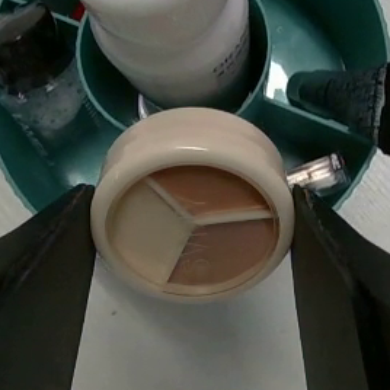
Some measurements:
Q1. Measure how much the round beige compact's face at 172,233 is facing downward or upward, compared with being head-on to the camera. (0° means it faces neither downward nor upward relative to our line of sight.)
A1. Downward by 30°.

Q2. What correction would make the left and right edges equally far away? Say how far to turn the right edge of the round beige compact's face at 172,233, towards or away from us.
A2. Turn it away from us by 2°.

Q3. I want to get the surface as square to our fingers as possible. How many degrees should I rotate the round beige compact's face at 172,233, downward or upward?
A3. Turn it downward by 30°.

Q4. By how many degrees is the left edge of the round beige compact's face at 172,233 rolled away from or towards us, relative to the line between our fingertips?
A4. Towards us by 3°.

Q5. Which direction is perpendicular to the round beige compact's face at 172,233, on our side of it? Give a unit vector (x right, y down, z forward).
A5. (0.00, 0.44, -0.90)

